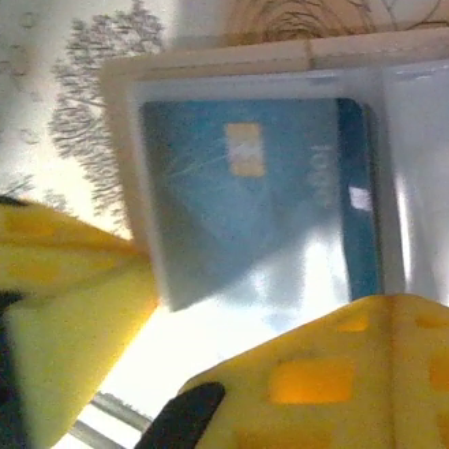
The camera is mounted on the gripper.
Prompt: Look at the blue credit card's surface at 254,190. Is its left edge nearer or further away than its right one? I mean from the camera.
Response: Further away

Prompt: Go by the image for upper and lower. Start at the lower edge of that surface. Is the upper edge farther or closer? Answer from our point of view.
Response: Closer

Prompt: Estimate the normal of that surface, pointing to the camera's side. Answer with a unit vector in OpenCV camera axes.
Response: [-0.66, 0.34, -0.67]

